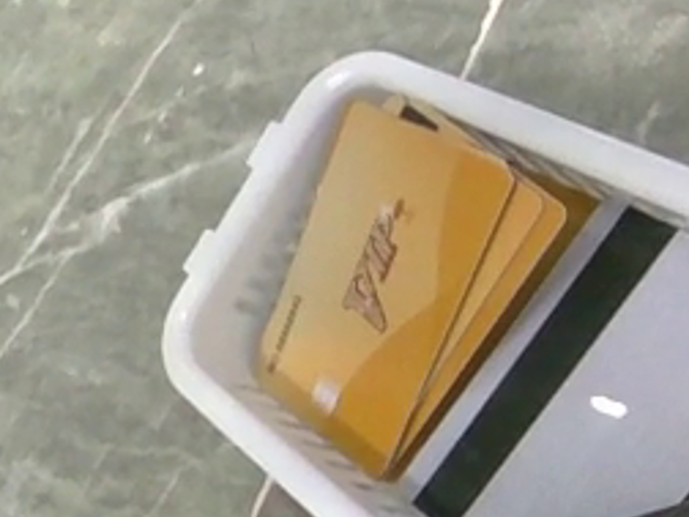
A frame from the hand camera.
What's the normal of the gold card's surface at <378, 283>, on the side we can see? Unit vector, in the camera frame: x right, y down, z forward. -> x=-0.70, y=-0.03, z=-0.71
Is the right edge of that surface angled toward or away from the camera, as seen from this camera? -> Toward
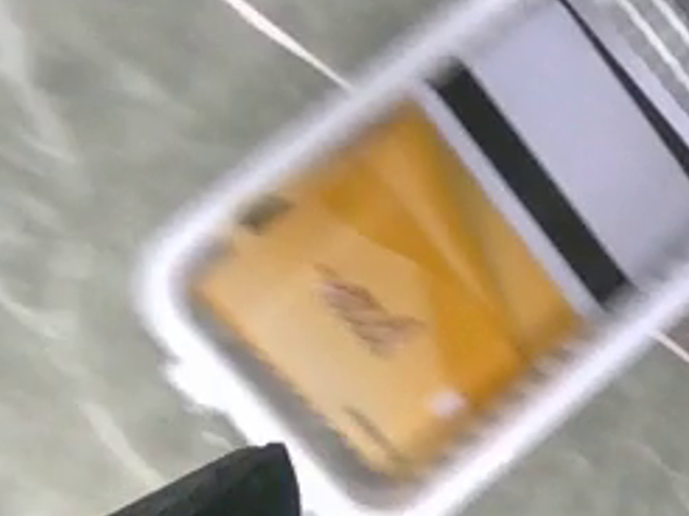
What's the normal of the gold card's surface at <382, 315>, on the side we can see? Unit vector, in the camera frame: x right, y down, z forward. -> x=0.22, y=0.20, z=-0.96
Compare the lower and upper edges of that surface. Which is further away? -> The lower edge
